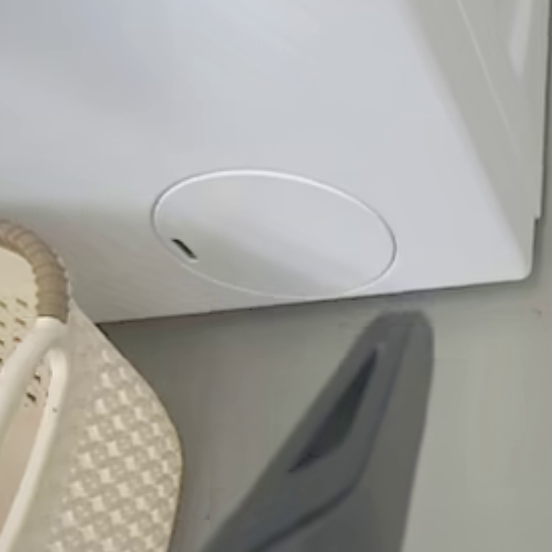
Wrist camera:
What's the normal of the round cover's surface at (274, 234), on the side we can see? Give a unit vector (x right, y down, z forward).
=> x=-0.16, y=0.86, z=-0.49
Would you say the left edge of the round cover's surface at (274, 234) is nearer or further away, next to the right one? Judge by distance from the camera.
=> Further away
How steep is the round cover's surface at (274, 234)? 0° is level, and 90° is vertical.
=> 89 degrees
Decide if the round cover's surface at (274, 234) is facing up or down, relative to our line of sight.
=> Down
